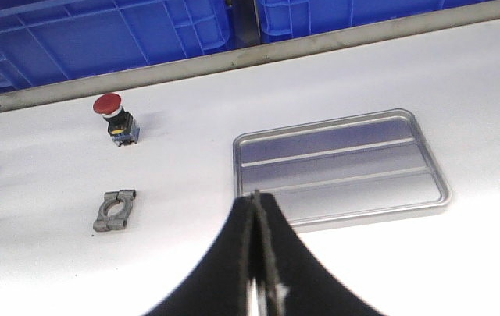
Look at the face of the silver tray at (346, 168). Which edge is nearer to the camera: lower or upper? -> The lower edge
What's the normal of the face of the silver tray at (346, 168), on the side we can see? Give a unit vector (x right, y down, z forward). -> [-0.18, -0.59, -0.78]
